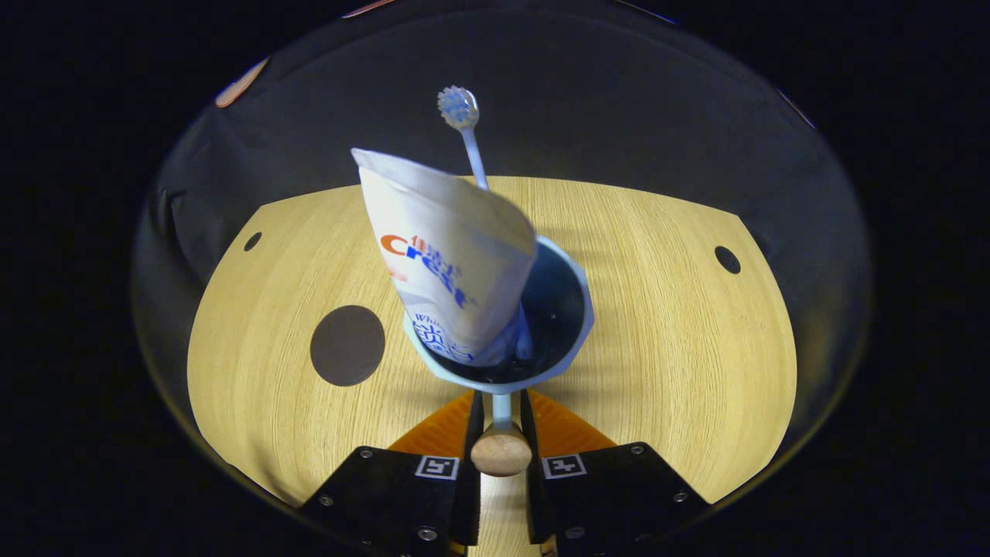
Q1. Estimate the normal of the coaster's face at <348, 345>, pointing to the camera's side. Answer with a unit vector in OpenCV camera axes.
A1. (-0.05, -0.52, -0.85)

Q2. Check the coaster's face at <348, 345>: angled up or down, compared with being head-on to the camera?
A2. Up

